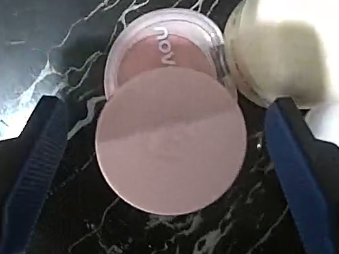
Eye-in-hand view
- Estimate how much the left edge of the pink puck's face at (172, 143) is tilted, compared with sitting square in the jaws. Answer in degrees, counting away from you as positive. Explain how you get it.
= Normal (right, down, forward): (0.17, 0.07, -0.98)
Line between the fingertips: (1.00, 0.00, 0.01)
Result: -9
